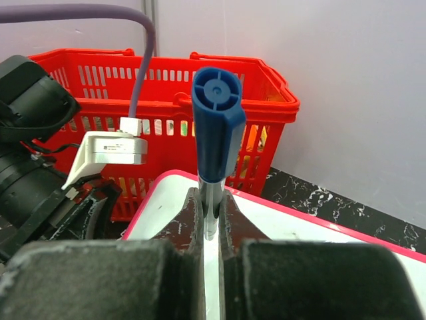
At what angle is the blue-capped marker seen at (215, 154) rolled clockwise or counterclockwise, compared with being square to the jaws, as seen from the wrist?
clockwise by 3 deg
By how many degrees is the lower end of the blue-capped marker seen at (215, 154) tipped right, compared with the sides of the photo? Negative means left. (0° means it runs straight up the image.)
-6
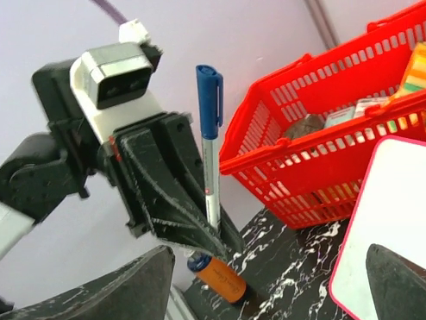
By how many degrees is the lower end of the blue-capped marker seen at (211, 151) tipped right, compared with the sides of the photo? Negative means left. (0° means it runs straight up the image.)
2
